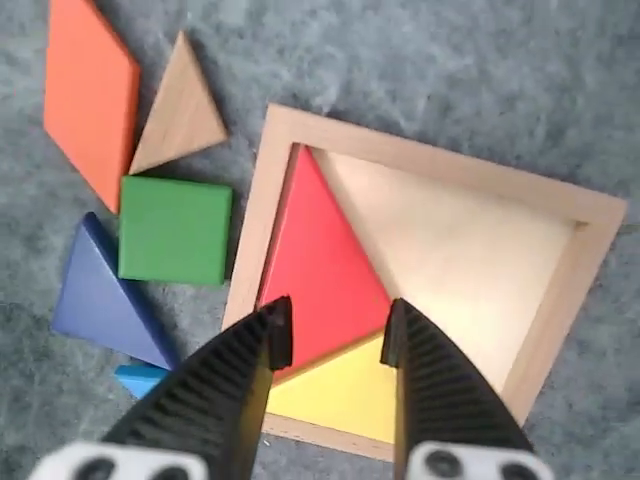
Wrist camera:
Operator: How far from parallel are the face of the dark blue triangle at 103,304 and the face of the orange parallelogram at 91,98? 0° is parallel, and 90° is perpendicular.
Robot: 7°.
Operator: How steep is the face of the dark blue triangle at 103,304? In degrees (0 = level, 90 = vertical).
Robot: 1°.
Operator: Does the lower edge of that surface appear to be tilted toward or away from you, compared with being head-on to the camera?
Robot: Away.
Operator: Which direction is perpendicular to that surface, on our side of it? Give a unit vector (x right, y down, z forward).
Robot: [-0.04, 0.29, -0.96]
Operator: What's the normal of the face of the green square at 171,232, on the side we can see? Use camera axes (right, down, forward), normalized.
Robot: [0.12, 0.26, -0.96]
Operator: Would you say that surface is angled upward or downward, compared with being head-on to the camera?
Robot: Down.
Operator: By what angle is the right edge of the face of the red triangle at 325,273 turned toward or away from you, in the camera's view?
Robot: 1° toward.
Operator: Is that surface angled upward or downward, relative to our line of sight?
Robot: Down.
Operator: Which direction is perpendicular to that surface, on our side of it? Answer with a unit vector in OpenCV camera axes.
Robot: [-0.03, 0.29, -0.96]
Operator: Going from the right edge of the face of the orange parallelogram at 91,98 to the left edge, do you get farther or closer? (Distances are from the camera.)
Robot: Farther.
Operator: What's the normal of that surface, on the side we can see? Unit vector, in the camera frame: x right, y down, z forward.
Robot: [-0.16, 0.28, -0.95]
